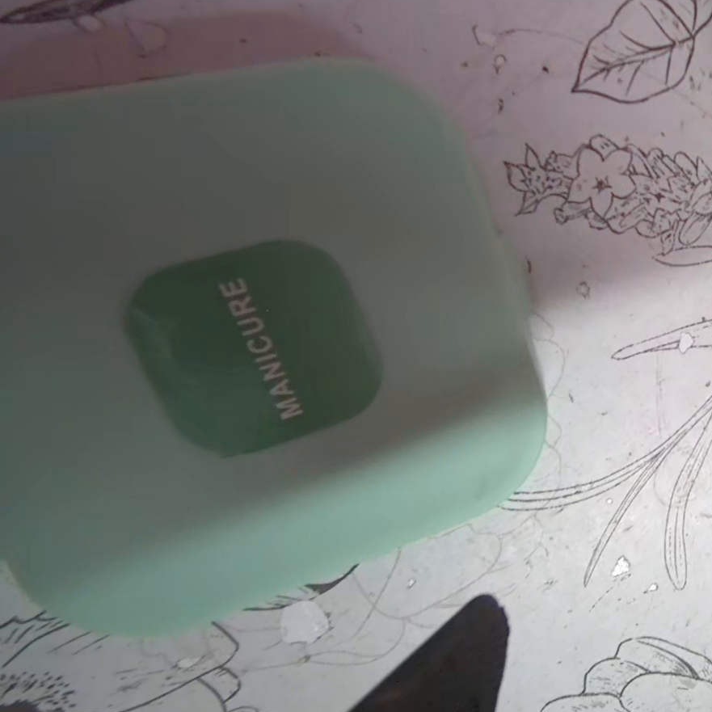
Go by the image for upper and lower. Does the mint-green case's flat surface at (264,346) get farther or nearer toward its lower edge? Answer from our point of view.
Farther
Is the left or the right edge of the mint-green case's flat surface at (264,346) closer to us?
Right
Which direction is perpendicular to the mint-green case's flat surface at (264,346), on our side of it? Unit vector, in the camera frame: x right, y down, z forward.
[-0.24, 0.19, -0.95]
